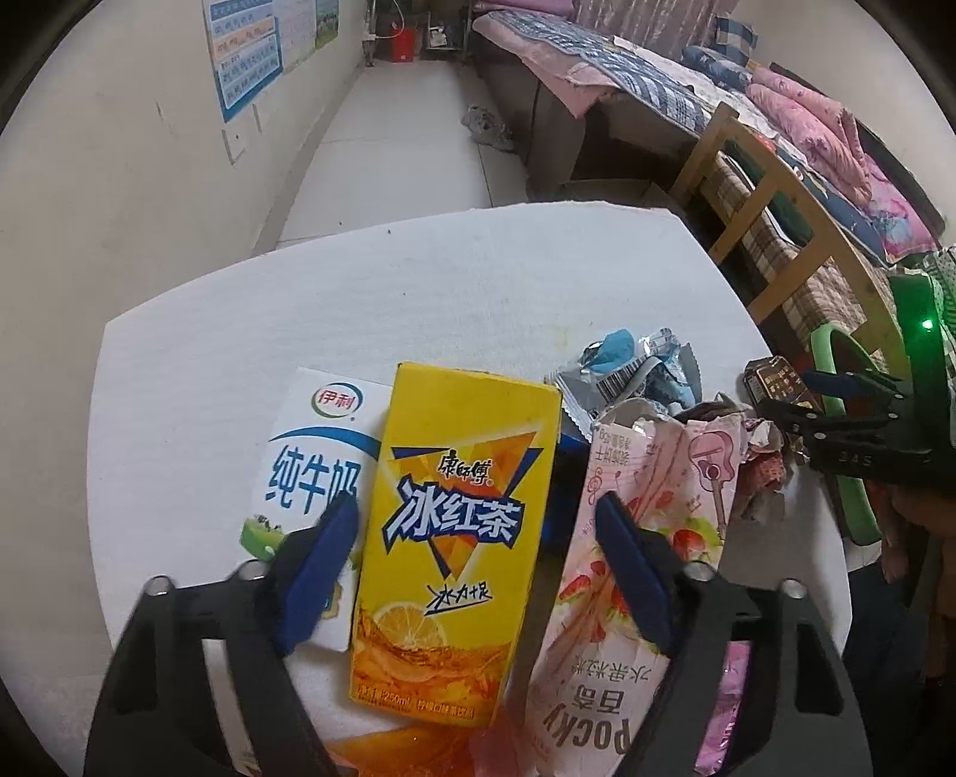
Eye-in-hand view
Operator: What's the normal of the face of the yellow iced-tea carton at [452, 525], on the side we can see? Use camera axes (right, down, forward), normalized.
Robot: (-0.03, -0.17, -0.98)
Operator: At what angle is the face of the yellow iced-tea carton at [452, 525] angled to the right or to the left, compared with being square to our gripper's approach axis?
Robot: Left by 2°
